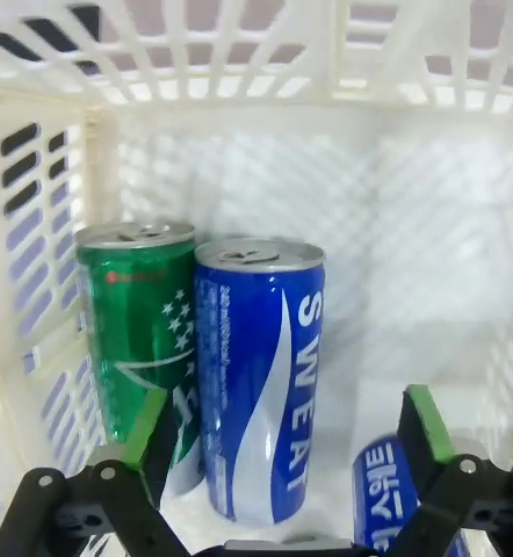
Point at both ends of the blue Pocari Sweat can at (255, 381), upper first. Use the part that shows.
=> (258, 238) and (253, 525)
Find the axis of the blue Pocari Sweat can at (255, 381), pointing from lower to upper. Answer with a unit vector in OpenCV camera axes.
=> x=0.02, y=-0.96, z=-0.27
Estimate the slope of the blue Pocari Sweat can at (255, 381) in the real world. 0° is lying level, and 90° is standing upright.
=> 2 deg
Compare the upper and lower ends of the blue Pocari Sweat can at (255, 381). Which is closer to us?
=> The upper end
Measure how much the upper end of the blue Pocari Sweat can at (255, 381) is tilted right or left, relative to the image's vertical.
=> Right by 1 deg
